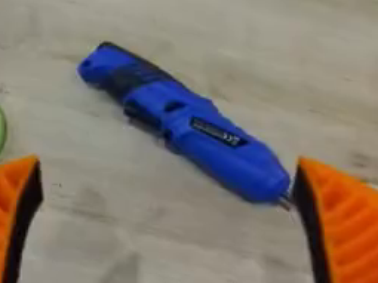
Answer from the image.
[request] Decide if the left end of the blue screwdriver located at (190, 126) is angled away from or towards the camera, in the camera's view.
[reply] away
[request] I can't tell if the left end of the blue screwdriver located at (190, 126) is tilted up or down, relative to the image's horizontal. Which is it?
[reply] up
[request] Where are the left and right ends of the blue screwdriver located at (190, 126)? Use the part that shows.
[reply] (89, 49) and (292, 204)
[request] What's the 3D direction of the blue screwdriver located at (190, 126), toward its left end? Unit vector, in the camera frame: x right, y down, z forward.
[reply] (-0.78, -0.61, 0.14)
